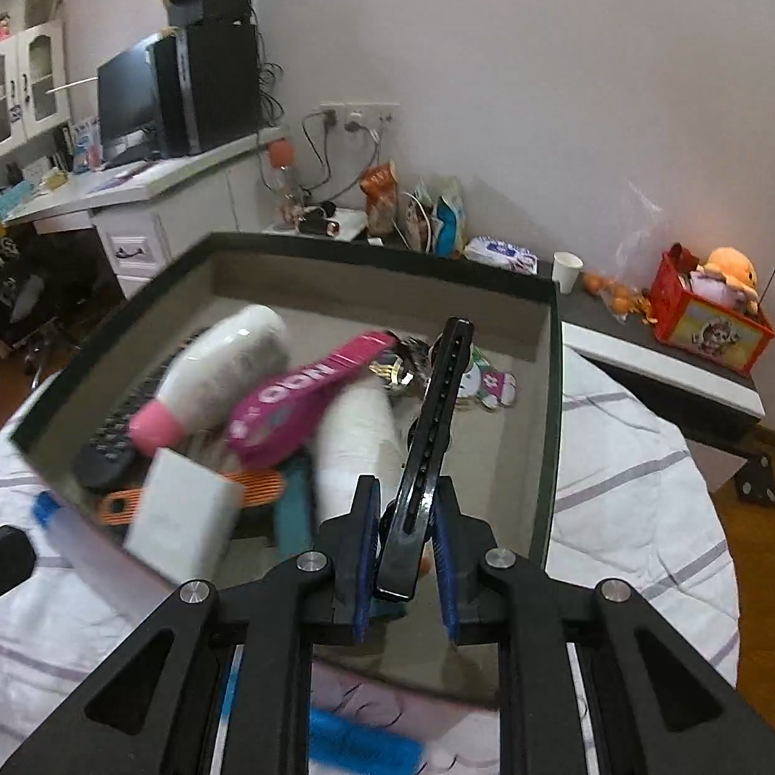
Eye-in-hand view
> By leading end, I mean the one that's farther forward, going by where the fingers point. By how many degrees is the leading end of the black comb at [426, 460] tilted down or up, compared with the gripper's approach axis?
41 deg up
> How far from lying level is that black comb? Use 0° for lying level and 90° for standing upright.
7 deg
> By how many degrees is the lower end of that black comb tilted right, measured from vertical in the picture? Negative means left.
-16
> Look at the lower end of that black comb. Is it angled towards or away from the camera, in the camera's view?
Towards
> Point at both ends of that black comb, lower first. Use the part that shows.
[383, 600] and [464, 317]
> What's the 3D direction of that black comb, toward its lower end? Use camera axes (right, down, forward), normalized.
x=-0.30, y=0.79, z=-0.54
